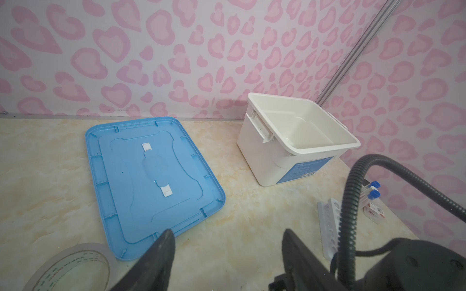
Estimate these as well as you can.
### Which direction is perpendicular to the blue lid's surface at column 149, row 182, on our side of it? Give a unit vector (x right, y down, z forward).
(0.34, -0.70, -0.63)

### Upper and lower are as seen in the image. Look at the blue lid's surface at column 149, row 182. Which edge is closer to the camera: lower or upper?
the lower edge

